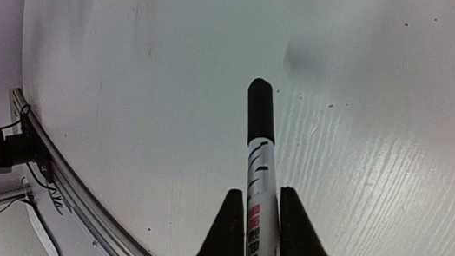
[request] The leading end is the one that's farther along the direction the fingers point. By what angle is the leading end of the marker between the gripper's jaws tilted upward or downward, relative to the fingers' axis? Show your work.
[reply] Ends: upper column 259, row 79; lower column 263, row 255
Axis, lower to upper (right, down, forward): (0.08, -0.66, 0.75)
Fingers: (0.09, -0.66, 0.74)
Result: 0°.
